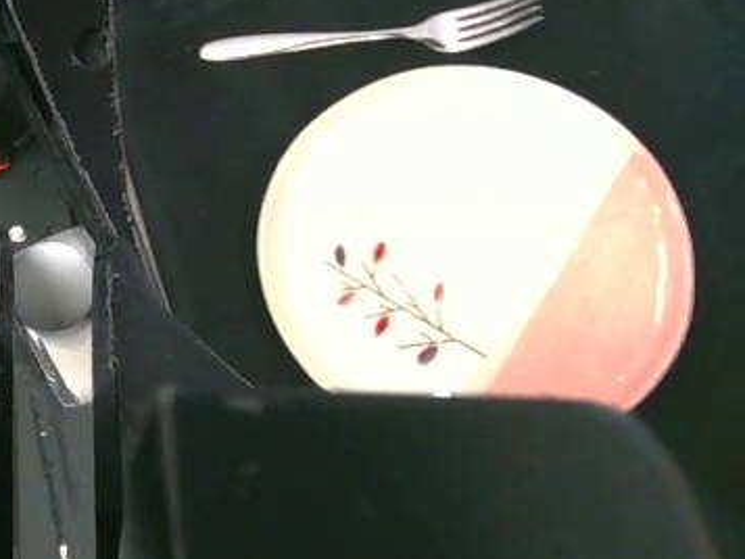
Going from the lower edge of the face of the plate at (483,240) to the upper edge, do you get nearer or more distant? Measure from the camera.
more distant
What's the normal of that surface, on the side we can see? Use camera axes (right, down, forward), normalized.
[0.02, -0.20, -0.98]
